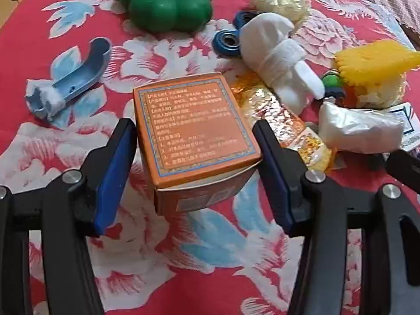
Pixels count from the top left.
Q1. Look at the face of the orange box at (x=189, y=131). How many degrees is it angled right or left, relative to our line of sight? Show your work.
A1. Normal (right, down, forward): x=0.10, y=-0.34, z=-0.94
Result: 3° right

